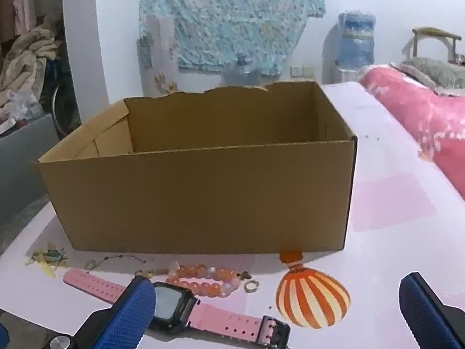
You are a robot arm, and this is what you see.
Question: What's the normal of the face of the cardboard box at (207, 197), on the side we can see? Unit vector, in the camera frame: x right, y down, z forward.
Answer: [-0.12, 0.52, -0.84]

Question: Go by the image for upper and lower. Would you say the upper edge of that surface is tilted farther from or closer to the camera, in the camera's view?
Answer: closer

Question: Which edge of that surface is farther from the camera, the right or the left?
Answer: left

